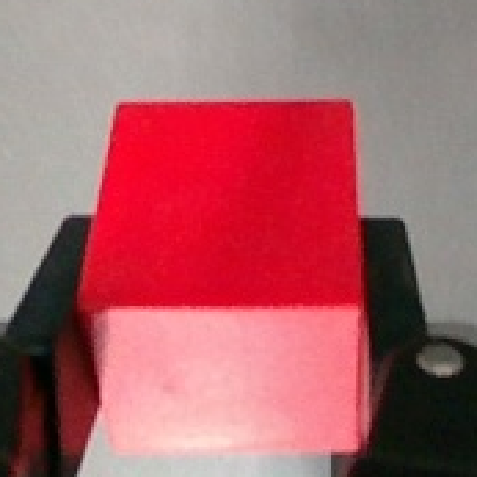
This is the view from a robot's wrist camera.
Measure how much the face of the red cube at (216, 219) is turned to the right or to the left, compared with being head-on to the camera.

To the left by 4 deg

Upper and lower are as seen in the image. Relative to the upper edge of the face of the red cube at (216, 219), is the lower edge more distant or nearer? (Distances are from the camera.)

Nearer

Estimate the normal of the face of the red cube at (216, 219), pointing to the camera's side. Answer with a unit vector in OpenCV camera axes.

[-0.04, -0.64, -0.76]

